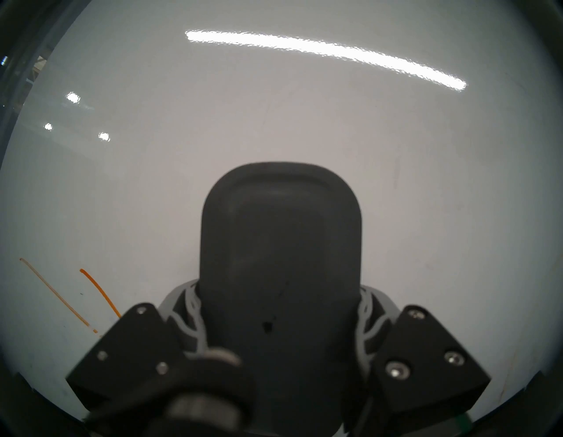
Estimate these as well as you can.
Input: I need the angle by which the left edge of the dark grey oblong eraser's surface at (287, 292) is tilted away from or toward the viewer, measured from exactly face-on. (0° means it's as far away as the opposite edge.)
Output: 4 degrees toward the viewer.
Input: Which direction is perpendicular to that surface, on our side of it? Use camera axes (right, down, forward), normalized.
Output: x=0.05, y=-0.02, z=-1.00
